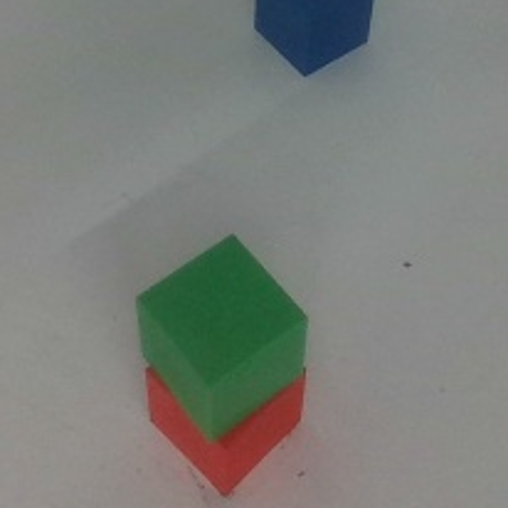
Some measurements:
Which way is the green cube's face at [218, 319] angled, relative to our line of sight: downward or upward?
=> Upward
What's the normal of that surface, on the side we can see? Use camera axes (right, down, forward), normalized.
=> (0.03, -0.44, -0.90)
